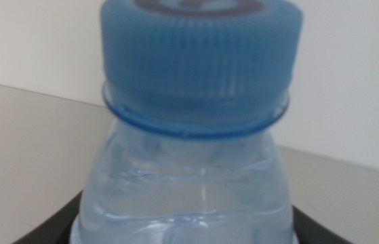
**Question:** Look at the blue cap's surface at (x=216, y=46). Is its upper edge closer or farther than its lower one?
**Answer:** Closer.

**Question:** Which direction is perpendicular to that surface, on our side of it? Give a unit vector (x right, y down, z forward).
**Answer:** [-0.17, 0.41, -0.89]

